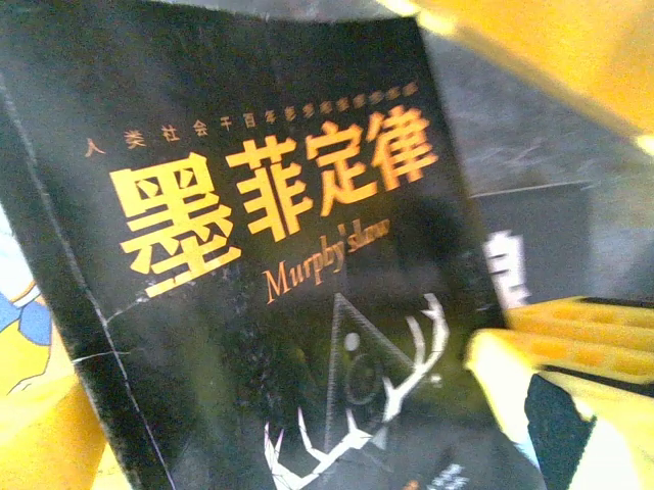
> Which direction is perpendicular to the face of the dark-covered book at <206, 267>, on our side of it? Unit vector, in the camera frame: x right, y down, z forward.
x=0.65, y=-0.01, z=-0.76
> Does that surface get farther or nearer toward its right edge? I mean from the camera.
farther
